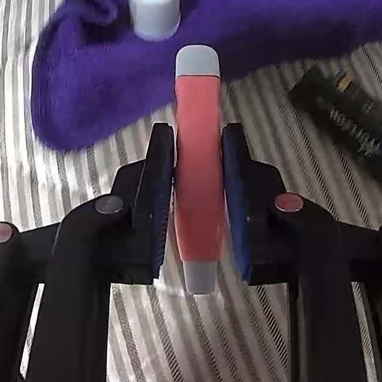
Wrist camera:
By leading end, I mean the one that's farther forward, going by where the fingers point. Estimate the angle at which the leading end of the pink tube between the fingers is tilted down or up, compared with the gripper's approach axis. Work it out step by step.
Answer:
Ends: upper <196, 45>; lower <200, 294>
Axis, lower to upper (right, down, forward): x=-0.01, y=-1.00, z=0.06
Fingers: x=0.00, y=-0.63, z=0.78
Result: Up by 47 deg.
